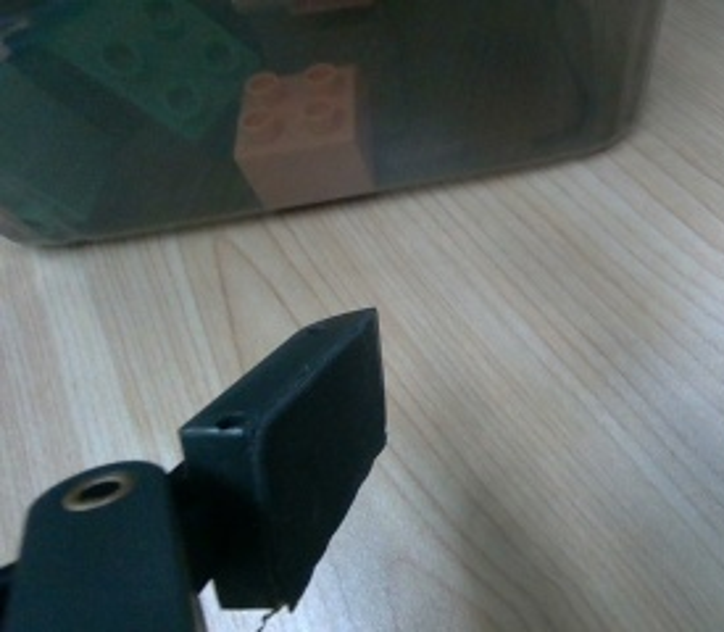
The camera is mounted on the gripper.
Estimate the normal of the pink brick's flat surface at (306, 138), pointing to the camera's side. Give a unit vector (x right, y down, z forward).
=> [0.03, 0.80, -0.60]
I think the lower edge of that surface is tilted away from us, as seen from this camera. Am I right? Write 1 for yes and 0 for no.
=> 1
